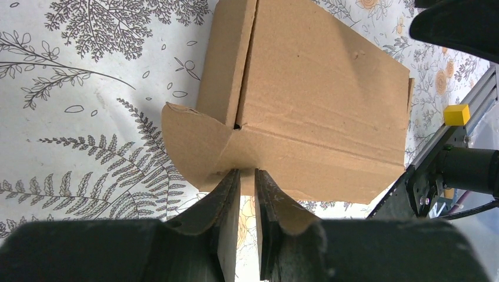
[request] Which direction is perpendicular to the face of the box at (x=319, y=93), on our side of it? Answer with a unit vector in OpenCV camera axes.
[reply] x=0.55, y=-0.01, z=-0.84
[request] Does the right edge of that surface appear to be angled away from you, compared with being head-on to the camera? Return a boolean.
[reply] True
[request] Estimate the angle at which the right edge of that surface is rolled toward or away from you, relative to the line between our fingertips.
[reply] 33° away
